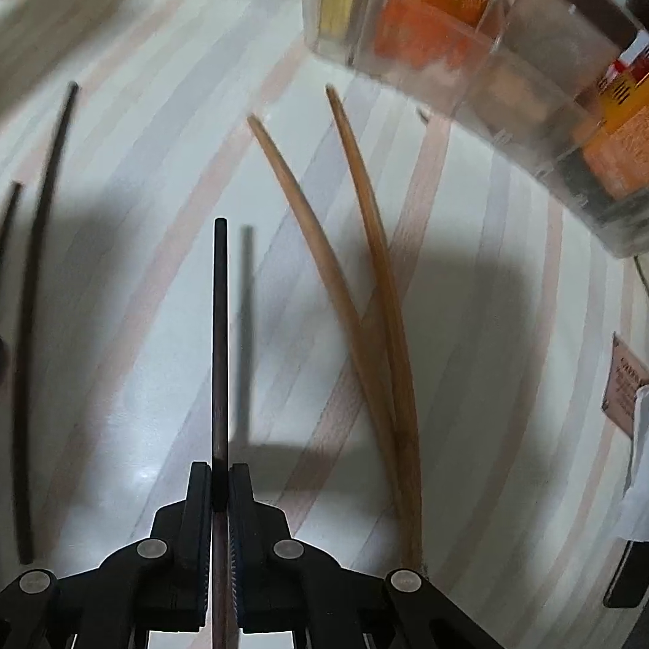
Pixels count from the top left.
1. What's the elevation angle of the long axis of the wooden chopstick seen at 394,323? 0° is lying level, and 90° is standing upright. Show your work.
Ends: upper 326,85; lower 408,570
Axis, lower to upper (right, down, forward): [-0.14, -0.97, 0.18]
Up: [0.20, -0.19, -0.96]
Result: 1°
